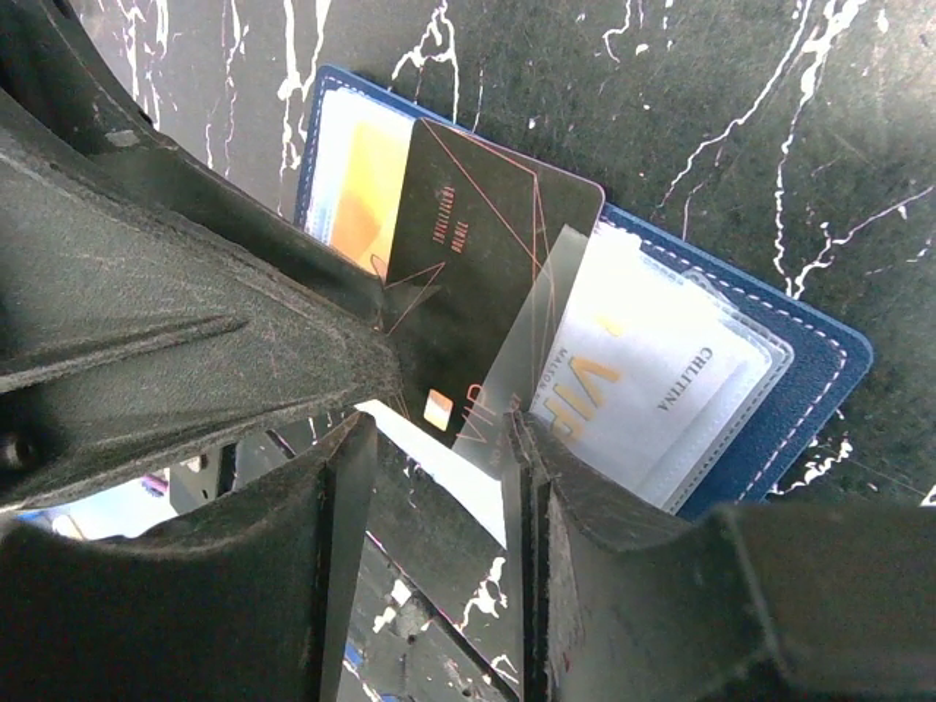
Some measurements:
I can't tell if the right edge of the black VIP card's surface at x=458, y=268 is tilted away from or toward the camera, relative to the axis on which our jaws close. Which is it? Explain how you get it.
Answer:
Normal (right, down, forward): [-0.58, 0.21, -0.79]
Line between the fingertips: [1.00, 0.00, 0.03]
Result: Toward the camera.
